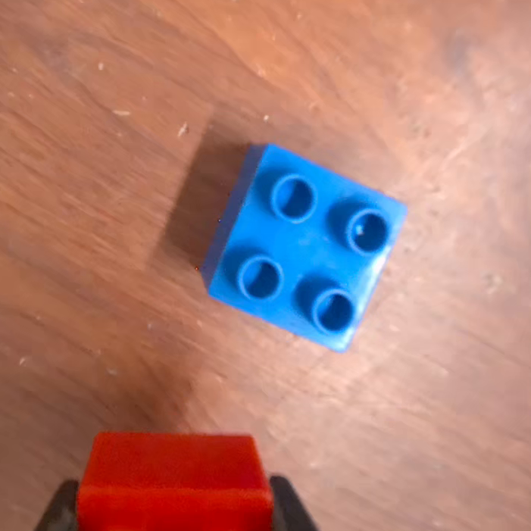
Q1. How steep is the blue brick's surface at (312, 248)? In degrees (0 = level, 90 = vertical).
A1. 3°

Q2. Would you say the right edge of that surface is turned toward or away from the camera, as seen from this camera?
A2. away from the camera

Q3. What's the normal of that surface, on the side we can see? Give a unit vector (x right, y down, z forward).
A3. x=0.19, y=0.19, z=-0.96

